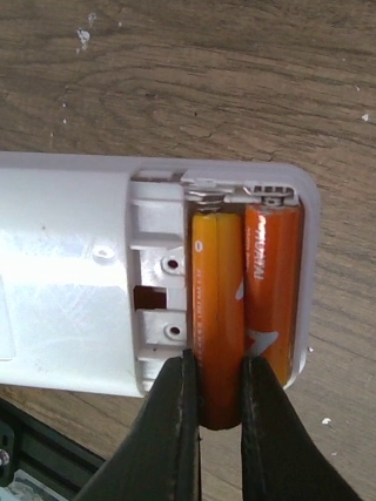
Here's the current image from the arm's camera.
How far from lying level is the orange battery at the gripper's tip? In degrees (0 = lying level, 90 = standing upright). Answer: 3 degrees
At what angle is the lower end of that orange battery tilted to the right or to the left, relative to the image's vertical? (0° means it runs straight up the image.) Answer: 2 degrees to the right
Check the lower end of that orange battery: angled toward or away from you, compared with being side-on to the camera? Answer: Away from me
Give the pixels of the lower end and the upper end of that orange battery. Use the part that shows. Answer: (221, 428) and (215, 212)
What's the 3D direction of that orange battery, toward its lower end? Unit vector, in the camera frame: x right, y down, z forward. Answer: (0.03, 0.99, 0.15)
